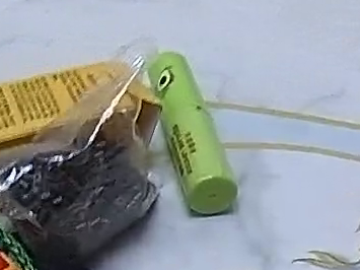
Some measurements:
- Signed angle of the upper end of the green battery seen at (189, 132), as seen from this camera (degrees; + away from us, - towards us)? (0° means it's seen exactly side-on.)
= 50
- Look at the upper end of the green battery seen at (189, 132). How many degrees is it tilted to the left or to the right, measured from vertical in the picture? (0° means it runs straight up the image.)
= Left by 19°.
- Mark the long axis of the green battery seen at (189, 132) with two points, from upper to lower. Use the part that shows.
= (160, 48) and (218, 216)
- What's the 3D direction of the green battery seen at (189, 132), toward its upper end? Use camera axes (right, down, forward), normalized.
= [-0.20, -0.62, 0.76]
